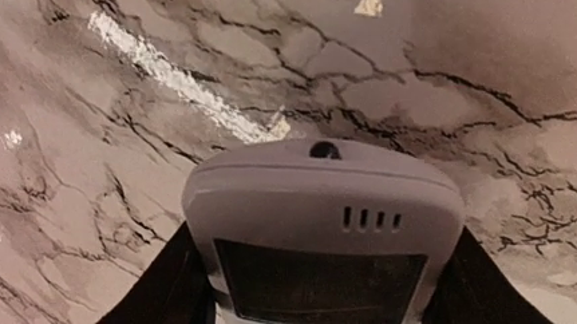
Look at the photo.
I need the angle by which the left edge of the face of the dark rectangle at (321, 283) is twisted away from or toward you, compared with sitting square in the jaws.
Away by 6 deg.
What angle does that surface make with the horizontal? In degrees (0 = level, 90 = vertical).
14 deg.
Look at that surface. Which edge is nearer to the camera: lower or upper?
Upper.
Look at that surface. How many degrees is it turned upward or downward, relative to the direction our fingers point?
Up by 4 deg.
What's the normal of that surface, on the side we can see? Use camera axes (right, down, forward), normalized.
x=-0.14, y=0.68, z=-0.72
